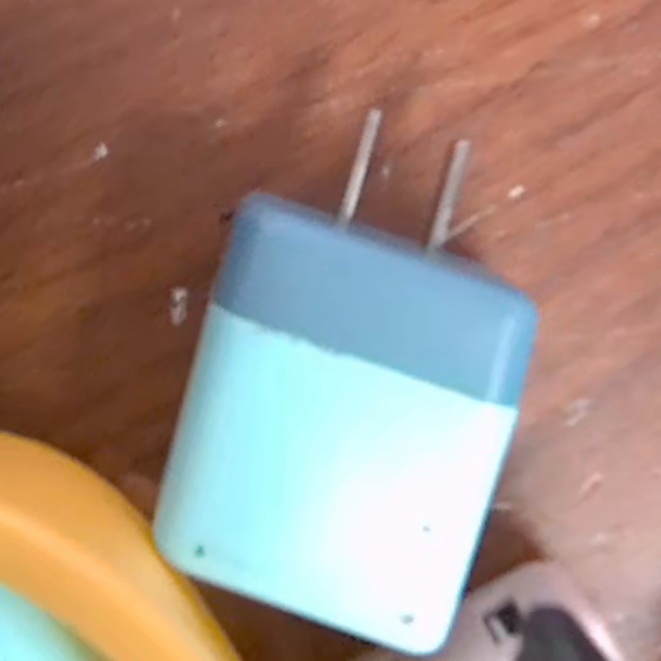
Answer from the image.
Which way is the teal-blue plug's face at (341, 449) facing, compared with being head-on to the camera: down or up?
down

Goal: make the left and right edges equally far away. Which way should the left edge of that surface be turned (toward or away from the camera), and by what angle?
turn it 7 deg away from the camera

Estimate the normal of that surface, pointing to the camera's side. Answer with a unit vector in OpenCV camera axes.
[0.10, 0.28, -0.95]

